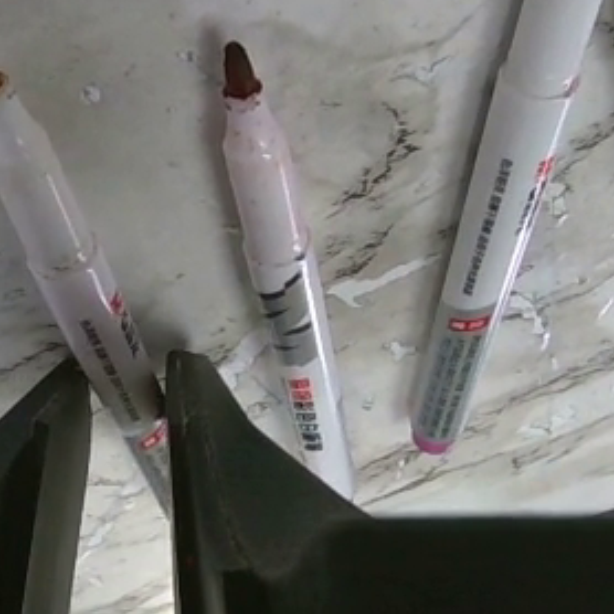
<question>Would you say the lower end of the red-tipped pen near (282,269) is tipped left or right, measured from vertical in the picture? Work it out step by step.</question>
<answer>Ends: lower (335,503); upper (231,40)
Result: Right.</answer>
